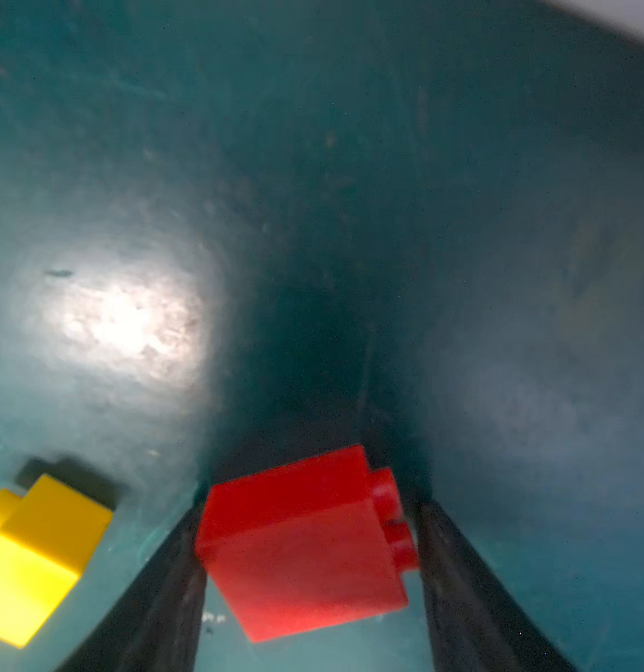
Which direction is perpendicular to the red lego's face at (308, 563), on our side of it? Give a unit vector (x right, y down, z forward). [0.05, 0.41, -0.91]
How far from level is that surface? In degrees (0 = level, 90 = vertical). 0 degrees
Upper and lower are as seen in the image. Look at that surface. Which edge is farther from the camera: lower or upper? the lower edge
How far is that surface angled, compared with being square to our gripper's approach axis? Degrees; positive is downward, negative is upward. -5
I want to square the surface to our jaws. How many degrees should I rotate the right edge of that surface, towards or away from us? 0 degrees
